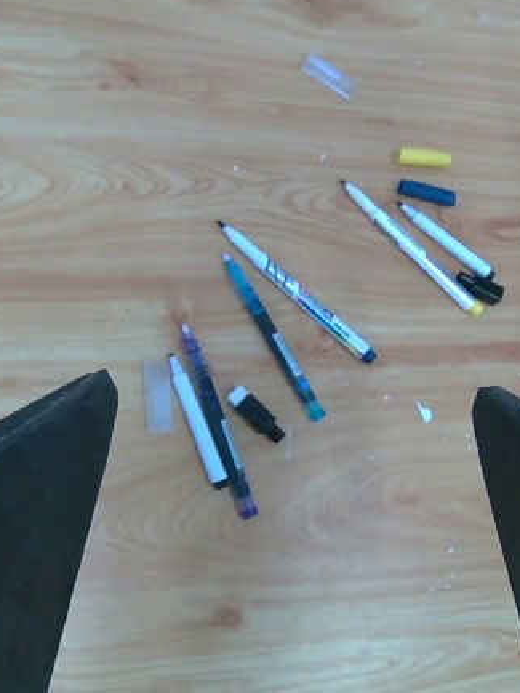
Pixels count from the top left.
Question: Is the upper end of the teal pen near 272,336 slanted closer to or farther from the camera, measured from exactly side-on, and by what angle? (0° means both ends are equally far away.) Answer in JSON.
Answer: {"direction": "farther", "degrees": 7}

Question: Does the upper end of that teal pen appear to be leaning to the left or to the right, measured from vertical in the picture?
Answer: Left.

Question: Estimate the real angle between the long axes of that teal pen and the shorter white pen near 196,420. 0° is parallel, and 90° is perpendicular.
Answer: 9 degrees.

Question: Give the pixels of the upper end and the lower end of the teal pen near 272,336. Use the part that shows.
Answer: 224,254 and 320,418

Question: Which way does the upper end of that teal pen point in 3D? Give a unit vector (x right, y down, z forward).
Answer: (-0.50, -0.86, 0.11)

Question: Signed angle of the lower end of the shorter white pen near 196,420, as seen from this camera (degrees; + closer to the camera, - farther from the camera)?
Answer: 6

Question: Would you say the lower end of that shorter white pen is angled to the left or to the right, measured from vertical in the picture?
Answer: Right.

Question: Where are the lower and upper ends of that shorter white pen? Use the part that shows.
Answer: 221,487 and 171,354

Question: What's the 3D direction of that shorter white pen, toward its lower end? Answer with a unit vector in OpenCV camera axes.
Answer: (0.37, 0.91, -0.17)

